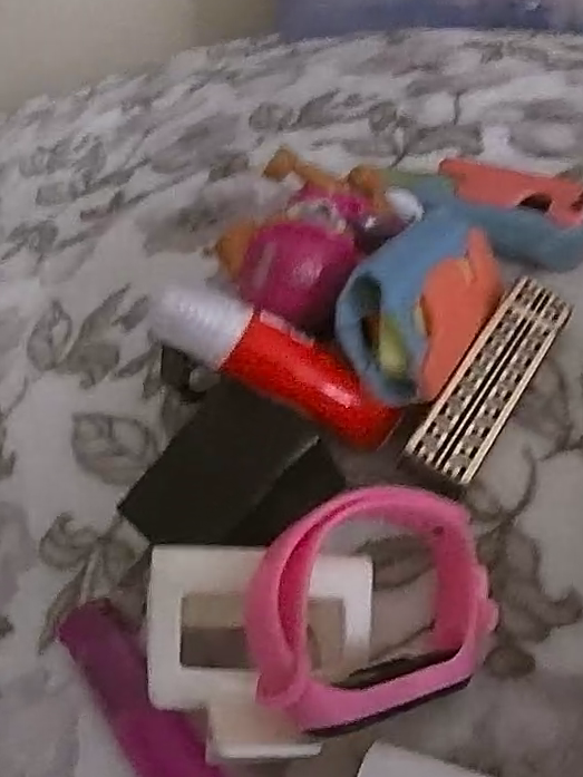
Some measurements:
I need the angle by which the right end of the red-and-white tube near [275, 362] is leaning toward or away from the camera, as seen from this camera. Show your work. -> Ends: right [391, 431]; left [157, 298]
Axis, left to right (right, down, forward): (0.86, 0.51, 0.08)
Result: away by 3 deg
